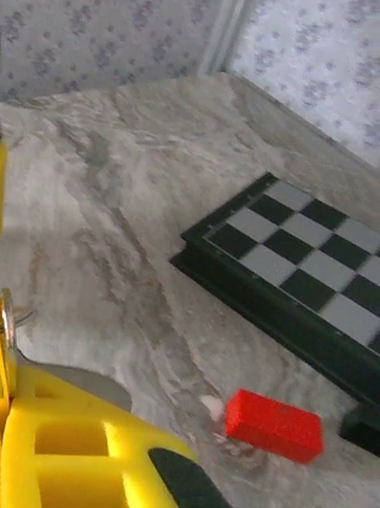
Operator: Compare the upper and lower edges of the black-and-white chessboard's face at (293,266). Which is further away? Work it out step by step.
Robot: Normal (right, down, forward): [0.30, -0.67, -0.68]
Result: the upper edge
